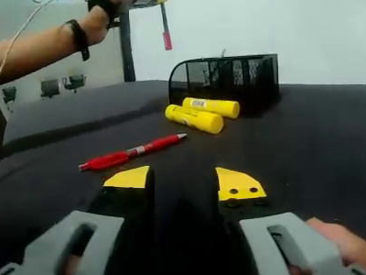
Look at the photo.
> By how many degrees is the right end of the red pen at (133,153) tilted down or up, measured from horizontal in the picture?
up by 18°
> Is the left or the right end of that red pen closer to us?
left
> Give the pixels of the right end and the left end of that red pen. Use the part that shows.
(186,134) and (79,169)
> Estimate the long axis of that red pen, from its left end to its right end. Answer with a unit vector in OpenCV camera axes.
[0.81, -0.32, 0.50]
